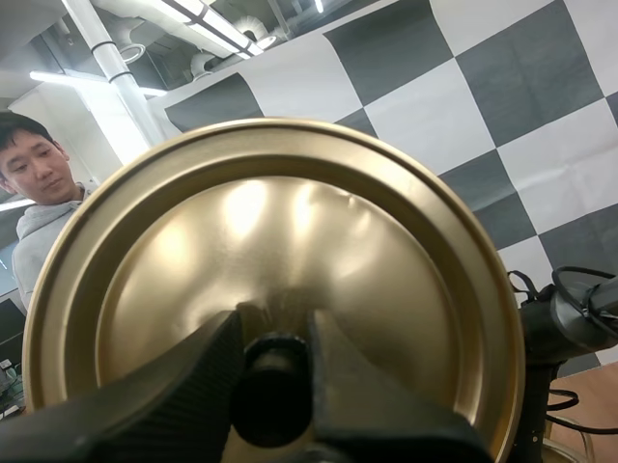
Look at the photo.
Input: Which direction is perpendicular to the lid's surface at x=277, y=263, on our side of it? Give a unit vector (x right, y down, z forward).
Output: x=0.05, y=-0.06, z=-1.00
